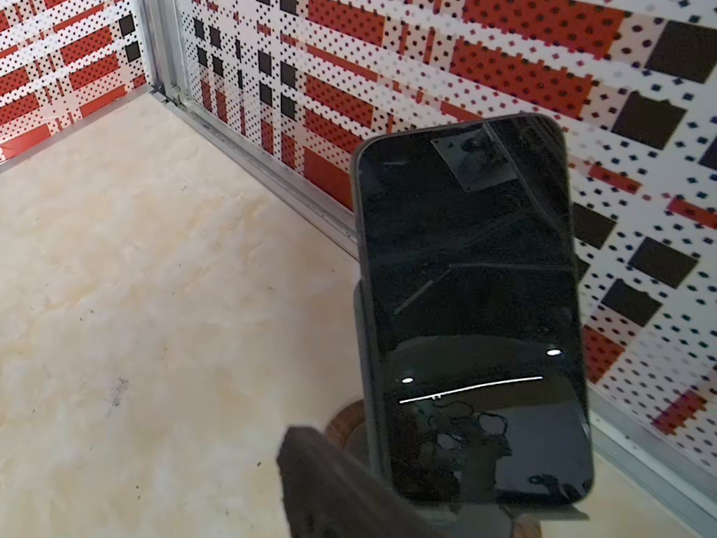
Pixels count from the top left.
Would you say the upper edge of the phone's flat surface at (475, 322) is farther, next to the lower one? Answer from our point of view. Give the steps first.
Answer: Normal (right, down, forward): [0.29, 0.20, -0.94]
Result: No.
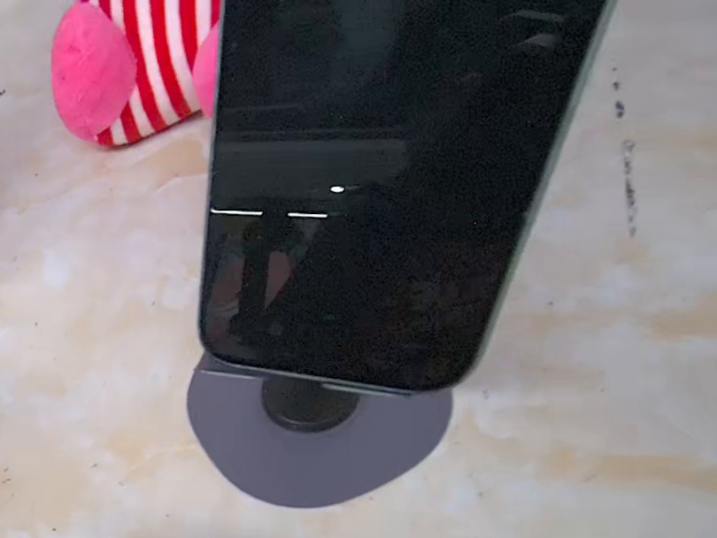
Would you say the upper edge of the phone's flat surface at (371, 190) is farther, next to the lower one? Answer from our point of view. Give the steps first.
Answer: Normal (right, down, forward): [-0.16, 0.30, -0.94]
Result: No.
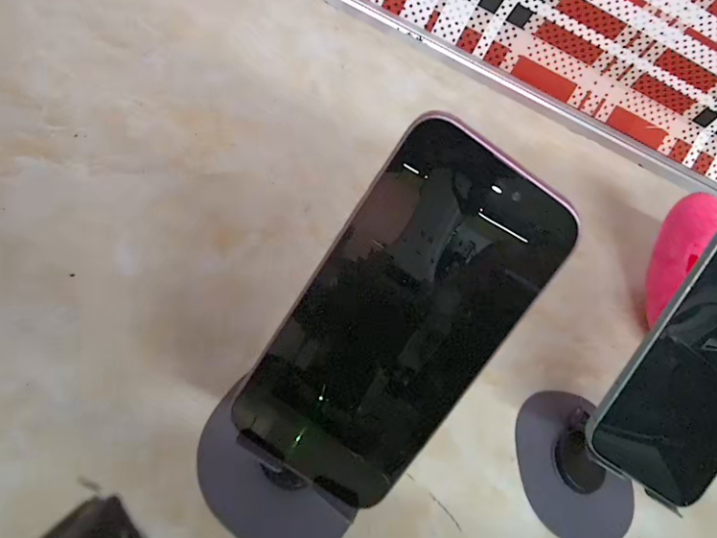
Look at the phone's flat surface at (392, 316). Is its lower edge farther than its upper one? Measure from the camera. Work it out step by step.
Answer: Normal (right, down, forward): [-0.16, 0.41, -0.90]
Result: Yes.
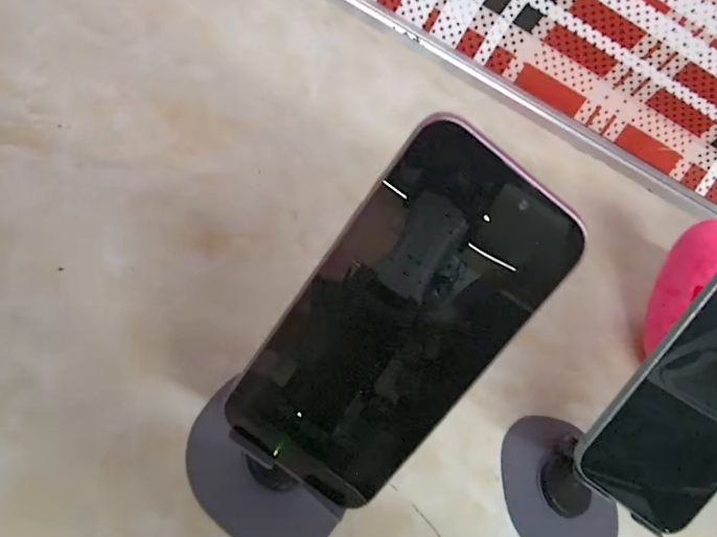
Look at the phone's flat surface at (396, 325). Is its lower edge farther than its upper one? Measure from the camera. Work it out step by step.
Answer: Normal (right, down, forward): [-0.14, 0.37, -0.92]
Result: Yes.
